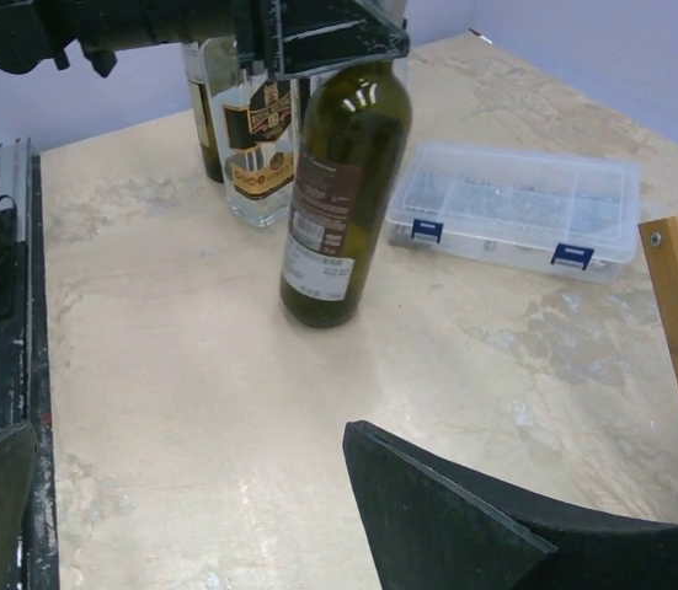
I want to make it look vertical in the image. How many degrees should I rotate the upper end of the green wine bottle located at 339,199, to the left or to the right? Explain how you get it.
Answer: Ends: upper 367,59; lower 314,326
Result: turn it left by 11°
